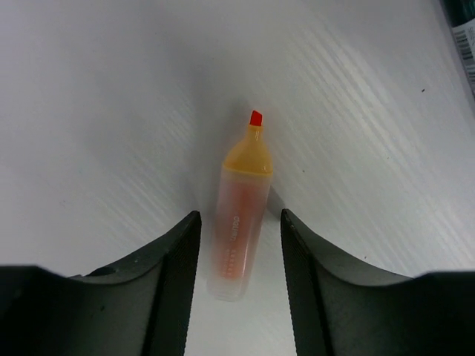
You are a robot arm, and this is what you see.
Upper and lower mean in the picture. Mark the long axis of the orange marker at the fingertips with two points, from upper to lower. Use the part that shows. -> x=258, y=111 and x=225, y=299
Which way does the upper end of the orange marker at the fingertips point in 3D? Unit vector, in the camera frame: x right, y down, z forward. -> [0.15, -0.92, -0.37]
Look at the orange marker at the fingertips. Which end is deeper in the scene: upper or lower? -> lower
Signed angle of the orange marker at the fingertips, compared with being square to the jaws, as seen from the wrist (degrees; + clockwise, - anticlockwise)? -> 10
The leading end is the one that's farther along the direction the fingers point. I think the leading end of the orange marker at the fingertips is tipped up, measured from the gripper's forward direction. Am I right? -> yes
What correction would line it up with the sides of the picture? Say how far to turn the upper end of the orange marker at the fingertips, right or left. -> turn it 10° left
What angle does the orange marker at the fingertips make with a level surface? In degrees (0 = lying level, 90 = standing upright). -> 1°
